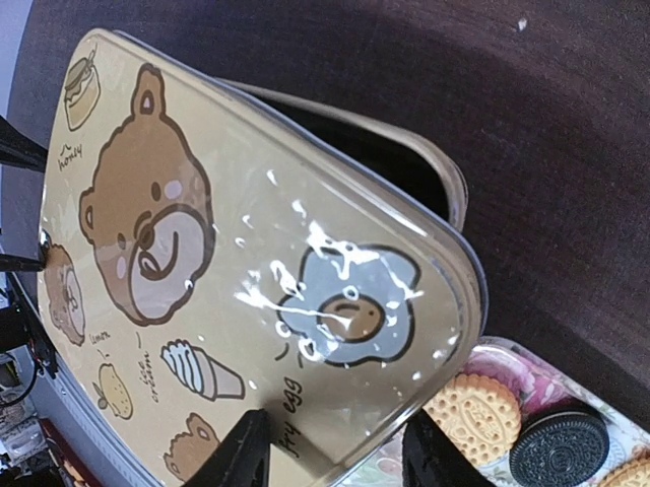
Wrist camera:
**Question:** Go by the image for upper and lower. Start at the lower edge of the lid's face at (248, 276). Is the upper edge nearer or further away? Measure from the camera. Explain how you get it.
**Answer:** Normal (right, down, forward): x=-0.42, y=0.18, z=-0.89
Result: Nearer.

